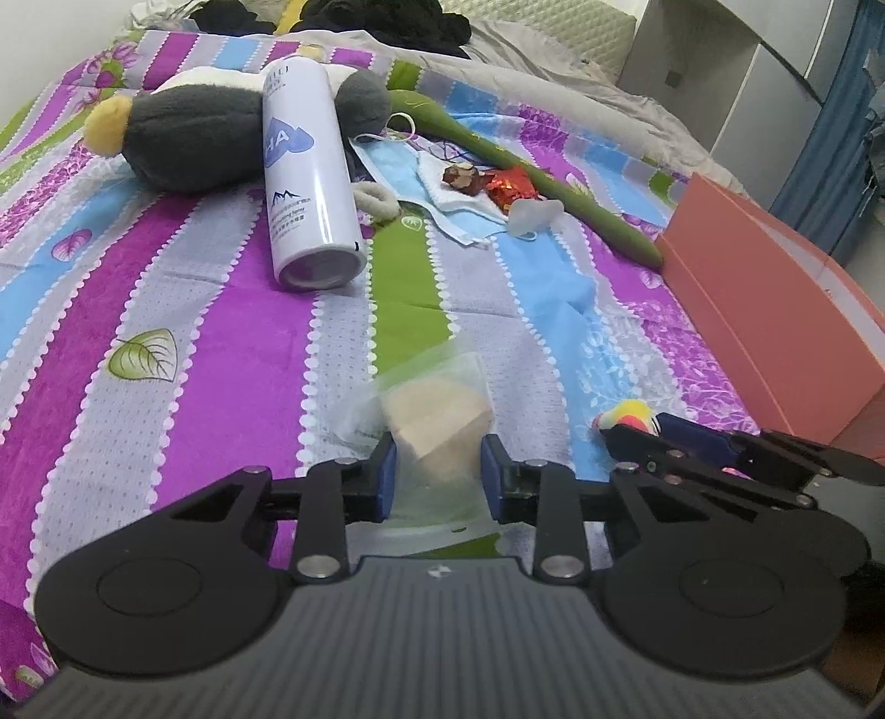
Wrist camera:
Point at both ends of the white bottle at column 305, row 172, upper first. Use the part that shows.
column 297, row 56 and column 320, row 289
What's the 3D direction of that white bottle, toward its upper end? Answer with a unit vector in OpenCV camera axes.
x=-0.24, y=-0.95, z=0.20
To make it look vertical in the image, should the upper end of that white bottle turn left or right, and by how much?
Turn it right by 6°
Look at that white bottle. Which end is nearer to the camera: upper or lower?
Lower
